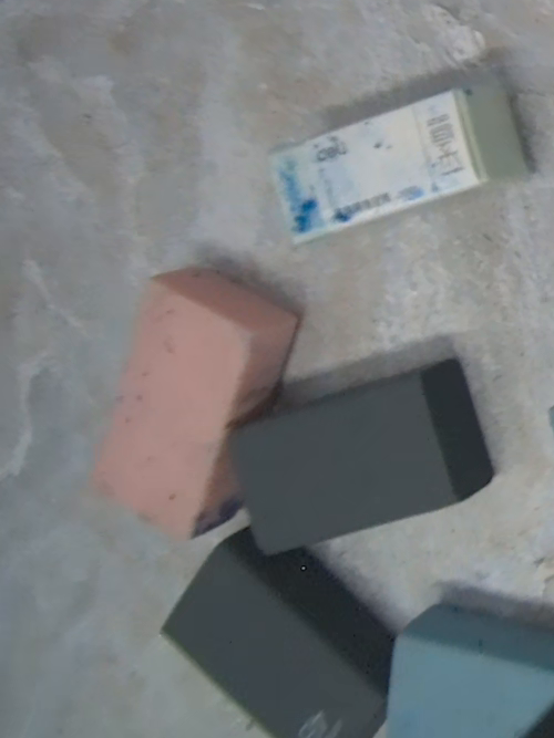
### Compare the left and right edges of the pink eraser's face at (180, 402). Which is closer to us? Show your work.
Normal (right, down, forward): x=-0.74, y=0.27, z=-0.61
Result: The right edge

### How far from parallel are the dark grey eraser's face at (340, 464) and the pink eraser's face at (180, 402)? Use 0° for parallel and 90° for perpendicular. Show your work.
Normal (right, down, forward): x=-0.75, y=0.27, z=-0.61
Other normal: x=-0.74, y=0.27, z=-0.61
Result: 0 deg

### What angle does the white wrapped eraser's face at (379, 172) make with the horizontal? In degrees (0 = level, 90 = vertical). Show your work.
Normal (right, down, forward): x=-0.76, y=0.26, z=-0.60
Up: x=-0.75, y=0.26, z=-0.61
Result: 1 deg

